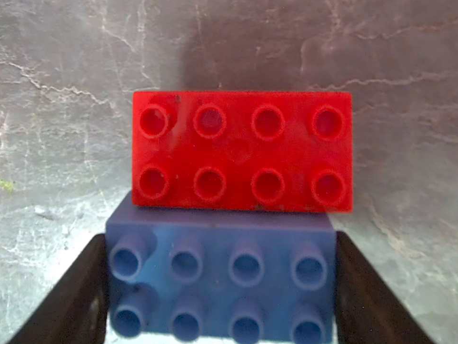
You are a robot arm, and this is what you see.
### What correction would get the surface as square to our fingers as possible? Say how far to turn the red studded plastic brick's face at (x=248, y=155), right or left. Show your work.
Normal (right, down, forward): x=-0.06, y=0.29, z=-0.96
Fingers: x=-0.01, y=-0.68, z=0.74
Result: Turn it right by 5°

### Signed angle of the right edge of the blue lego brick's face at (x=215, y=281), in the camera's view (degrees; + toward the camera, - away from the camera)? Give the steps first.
Normal (right, down, forward): x=-0.04, y=0.28, z=-0.96
Result: 5

